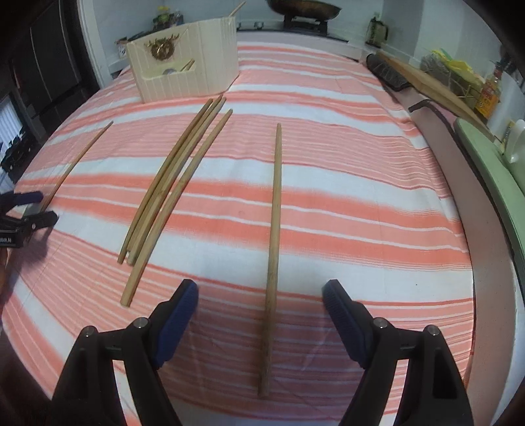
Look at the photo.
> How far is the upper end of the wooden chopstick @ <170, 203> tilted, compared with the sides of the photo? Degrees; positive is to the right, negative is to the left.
29
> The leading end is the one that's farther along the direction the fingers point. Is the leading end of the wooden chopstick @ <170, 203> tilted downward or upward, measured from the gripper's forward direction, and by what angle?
46° up
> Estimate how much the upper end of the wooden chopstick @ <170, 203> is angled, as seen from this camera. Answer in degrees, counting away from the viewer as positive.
33
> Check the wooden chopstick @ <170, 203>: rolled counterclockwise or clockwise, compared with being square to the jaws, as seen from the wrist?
CW
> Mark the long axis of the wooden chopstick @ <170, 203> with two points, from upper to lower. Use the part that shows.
<232, 110> and <125, 306>
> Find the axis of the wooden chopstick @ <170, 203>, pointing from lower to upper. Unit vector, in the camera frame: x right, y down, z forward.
[0.25, -0.81, 0.53]
